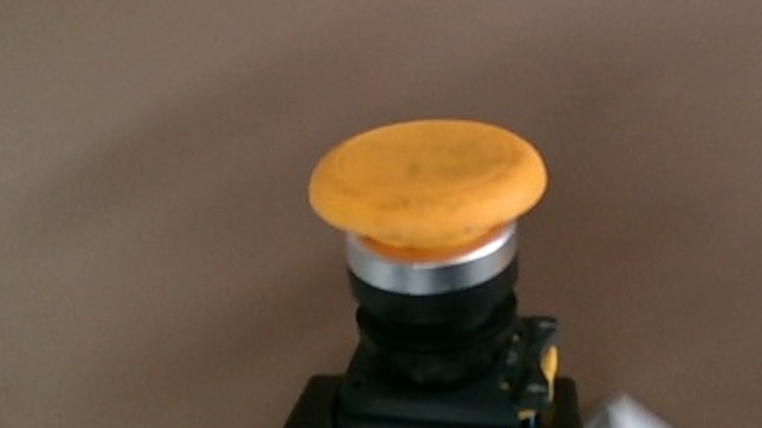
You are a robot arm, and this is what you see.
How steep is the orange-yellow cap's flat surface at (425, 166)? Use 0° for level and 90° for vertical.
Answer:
80°
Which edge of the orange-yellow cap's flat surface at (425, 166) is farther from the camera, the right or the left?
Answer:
Left
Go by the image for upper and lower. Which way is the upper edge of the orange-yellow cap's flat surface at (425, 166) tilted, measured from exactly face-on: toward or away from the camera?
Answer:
Away
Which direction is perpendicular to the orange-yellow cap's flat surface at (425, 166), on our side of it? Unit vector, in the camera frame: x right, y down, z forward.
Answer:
[-0.10, -0.88, -0.46]
